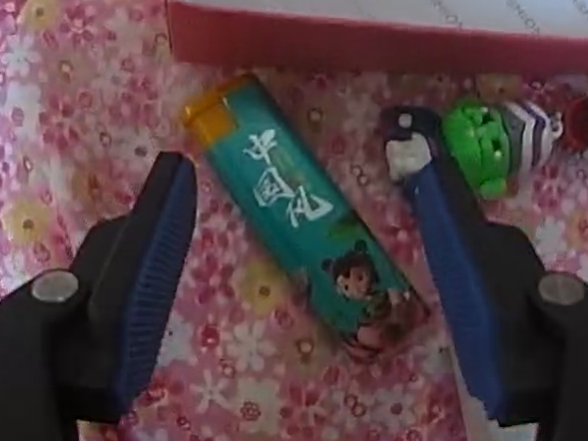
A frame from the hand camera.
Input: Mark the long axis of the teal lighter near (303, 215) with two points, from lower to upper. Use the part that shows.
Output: (394, 343) and (216, 84)
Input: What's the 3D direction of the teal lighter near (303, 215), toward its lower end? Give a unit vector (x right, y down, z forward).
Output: (0.55, 0.83, -0.08)
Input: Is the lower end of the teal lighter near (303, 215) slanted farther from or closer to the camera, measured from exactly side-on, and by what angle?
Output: Closer by 5°.
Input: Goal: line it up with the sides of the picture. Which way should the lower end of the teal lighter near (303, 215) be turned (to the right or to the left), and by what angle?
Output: Turn it left by 35°.
